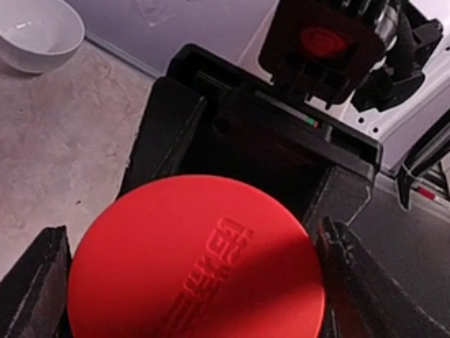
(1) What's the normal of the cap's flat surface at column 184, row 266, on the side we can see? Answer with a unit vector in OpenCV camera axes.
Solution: [0.14, -0.22, -0.97]
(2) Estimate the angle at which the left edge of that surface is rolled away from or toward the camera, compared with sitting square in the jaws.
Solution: 5° toward
